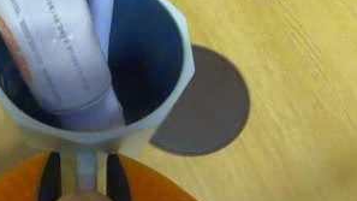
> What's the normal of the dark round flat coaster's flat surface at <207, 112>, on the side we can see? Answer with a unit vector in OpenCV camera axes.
x=0.27, y=-0.27, z=-0.93
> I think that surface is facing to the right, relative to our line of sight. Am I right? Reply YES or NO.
YES
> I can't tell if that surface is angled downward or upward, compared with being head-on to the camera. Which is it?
Upward
